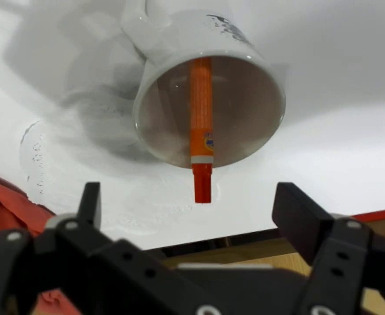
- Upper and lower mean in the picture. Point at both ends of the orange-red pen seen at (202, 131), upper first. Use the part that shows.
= (200, 57) and (203, 202)
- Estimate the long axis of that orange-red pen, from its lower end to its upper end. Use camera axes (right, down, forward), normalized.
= x=-0.02, y=-1.00, z=0.08
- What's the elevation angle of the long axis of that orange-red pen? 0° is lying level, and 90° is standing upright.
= 49 degrees
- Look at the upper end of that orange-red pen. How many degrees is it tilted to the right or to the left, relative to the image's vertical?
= 1 degree left
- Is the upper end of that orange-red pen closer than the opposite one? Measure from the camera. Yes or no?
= No
